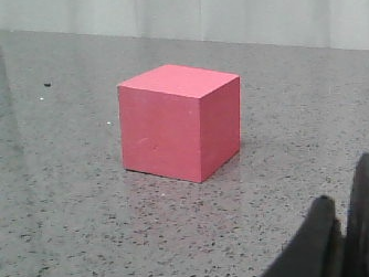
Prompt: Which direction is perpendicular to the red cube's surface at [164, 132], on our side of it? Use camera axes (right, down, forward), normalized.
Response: (-0.51, 0.35, -0.78)

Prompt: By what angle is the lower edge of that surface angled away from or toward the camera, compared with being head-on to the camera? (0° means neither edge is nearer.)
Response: 24° away from the camera

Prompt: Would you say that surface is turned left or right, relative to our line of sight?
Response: Left

